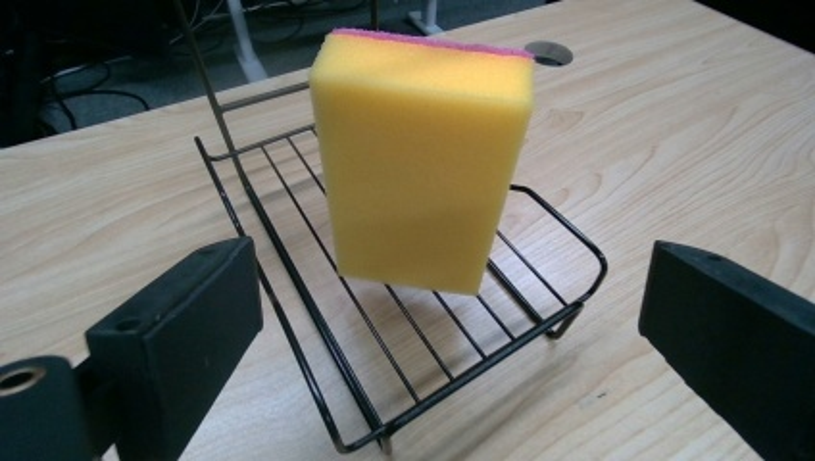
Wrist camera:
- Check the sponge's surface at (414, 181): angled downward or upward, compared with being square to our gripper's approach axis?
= down
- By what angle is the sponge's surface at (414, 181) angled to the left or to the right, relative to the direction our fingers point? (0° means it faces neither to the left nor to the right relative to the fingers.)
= 8 degrees left
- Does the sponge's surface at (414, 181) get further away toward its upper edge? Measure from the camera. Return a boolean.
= false
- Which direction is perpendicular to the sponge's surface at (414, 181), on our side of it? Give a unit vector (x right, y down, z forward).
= [-0.12, 0.74, -0.66]
